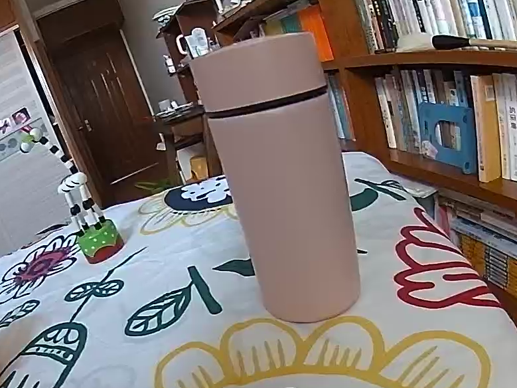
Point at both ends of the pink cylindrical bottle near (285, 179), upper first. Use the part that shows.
(250, 39) and (312, 322)
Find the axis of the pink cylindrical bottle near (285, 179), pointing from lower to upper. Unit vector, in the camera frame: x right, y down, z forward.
[-0.22, -0.91, -0.36]
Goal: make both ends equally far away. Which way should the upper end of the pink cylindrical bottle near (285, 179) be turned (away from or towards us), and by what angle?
turn it away from us by 23 degrees
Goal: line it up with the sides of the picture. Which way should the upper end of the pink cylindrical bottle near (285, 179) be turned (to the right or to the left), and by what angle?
turn it right by 12 degrees
